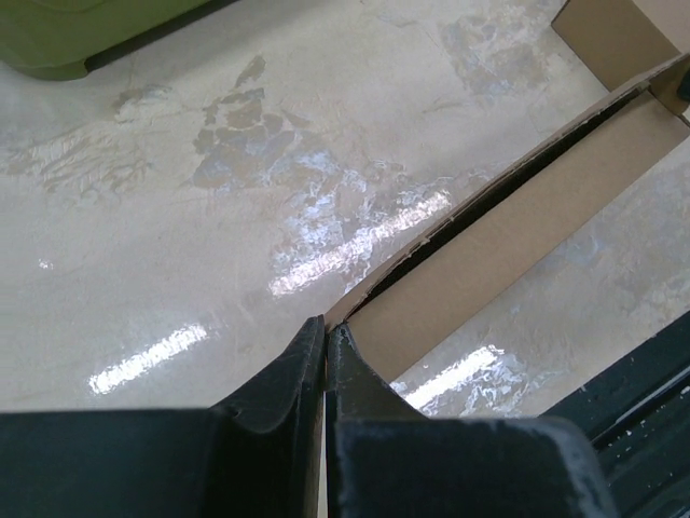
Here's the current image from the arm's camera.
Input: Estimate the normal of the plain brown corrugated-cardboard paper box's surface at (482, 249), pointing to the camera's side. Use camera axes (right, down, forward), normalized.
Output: [0.06, -0.23, -0.97]
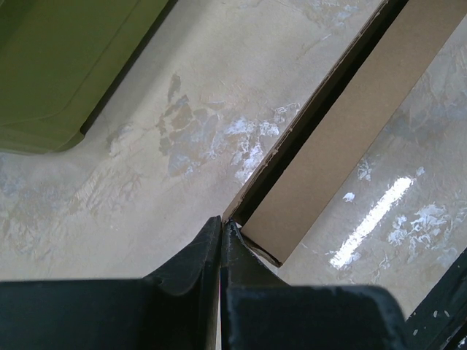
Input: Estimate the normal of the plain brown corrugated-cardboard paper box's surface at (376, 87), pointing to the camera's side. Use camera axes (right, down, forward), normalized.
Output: [-0.11, -0.03, -0.99]
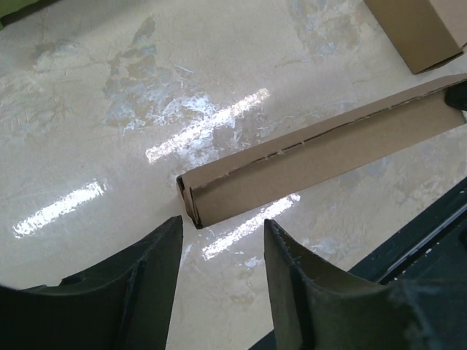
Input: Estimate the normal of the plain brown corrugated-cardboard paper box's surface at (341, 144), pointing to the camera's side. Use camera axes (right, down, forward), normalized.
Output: [0.25, 0.04, -0.97]
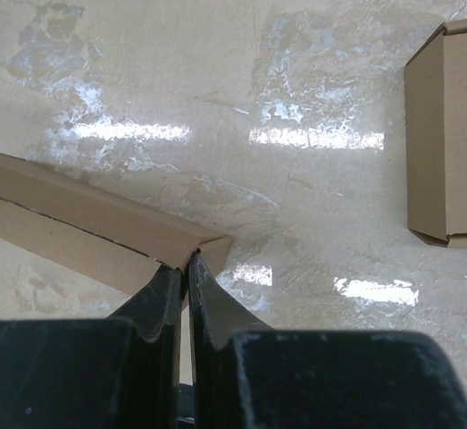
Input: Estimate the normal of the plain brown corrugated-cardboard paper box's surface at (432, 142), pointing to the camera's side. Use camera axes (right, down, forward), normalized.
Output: [-0.99, 0.05, 0.15]
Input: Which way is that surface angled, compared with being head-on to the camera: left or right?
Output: Left
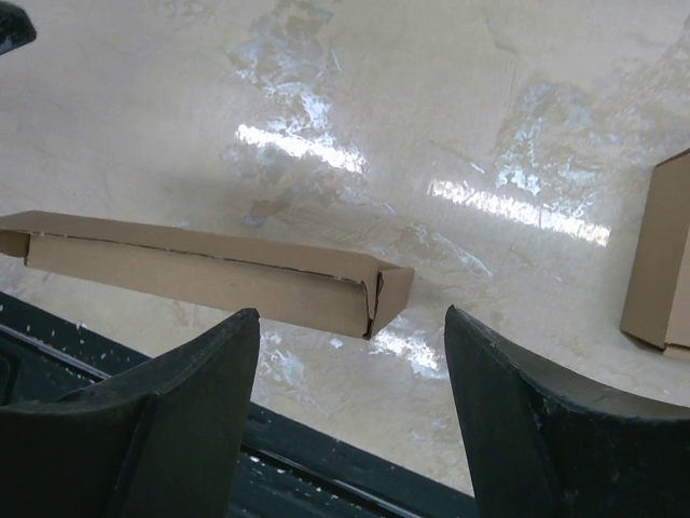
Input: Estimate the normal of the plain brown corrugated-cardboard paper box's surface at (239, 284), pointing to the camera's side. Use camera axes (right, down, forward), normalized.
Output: [-0.27, 0.23, -0.93]
